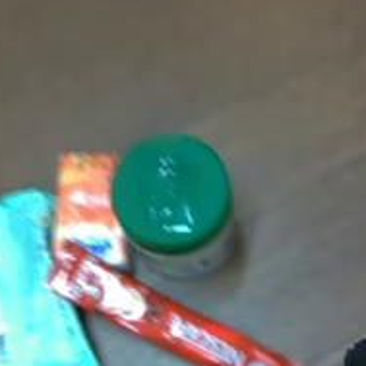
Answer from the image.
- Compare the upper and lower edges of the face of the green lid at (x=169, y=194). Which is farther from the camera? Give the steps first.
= Normal (right, down, forward): (-0.12, -0.30, -0.95)
Result: The upper edge
